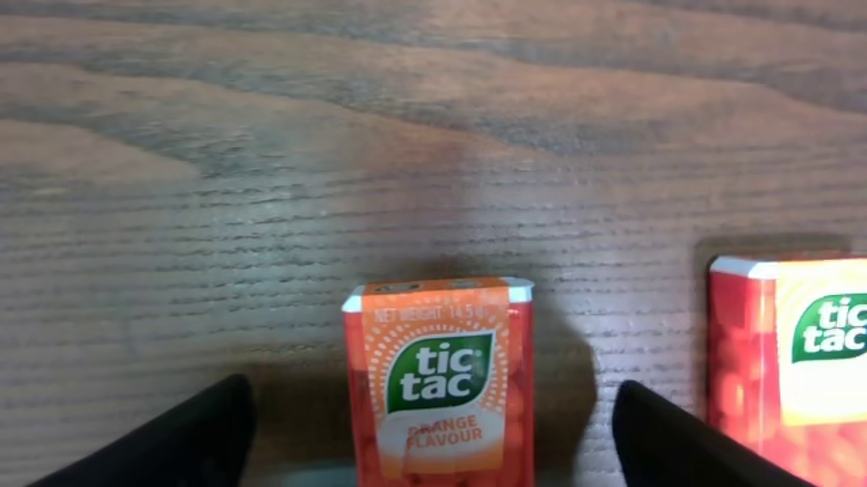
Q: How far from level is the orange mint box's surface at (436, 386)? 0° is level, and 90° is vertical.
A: 1°
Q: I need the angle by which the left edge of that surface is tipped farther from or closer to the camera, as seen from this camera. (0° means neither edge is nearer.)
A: Closer to the camera by 5°
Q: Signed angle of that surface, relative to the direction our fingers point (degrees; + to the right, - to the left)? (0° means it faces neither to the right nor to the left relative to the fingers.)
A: 8
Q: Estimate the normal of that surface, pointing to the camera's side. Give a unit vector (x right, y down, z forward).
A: x=0.08, y=0.06, z=-1.00
